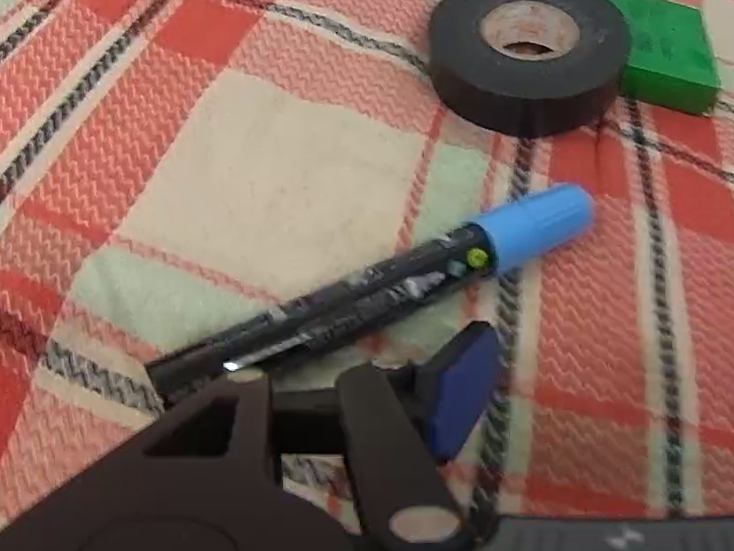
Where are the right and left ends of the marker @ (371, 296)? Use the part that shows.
(590, 198) and (155, 391)
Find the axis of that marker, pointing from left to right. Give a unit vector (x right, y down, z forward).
(0.86, -0.36, 0.36)
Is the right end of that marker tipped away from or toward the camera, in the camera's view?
away from the camera
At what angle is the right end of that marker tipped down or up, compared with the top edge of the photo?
24 degrees up
